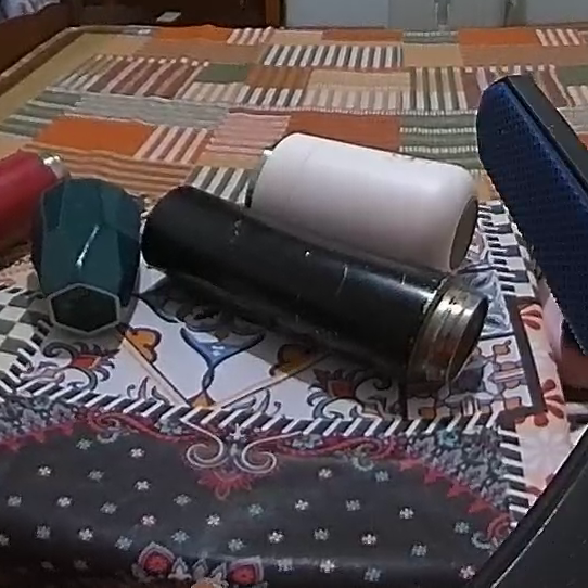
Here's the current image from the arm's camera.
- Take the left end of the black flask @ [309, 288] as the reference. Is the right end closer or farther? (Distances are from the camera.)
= closer
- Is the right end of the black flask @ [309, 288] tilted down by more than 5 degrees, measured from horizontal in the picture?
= yes
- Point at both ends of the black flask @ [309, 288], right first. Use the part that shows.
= [475, 348] and [147, 213]
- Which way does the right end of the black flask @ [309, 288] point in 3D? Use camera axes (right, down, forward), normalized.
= x=0.81, y=0.39, z=-0.44
